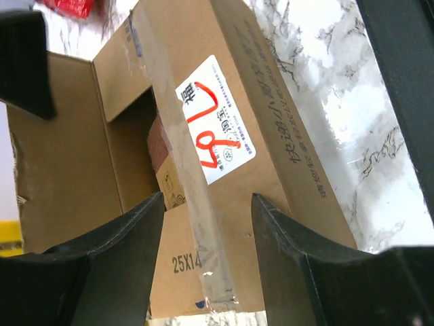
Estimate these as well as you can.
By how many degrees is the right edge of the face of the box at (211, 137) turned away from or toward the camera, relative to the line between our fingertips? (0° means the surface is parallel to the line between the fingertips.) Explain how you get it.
Normal (right, down, forward): (-0.62, -0.04, -0.79)
Line between the fingertips: (1.00, 0.00, -0.01)
Result: 38 deg toward the camera.
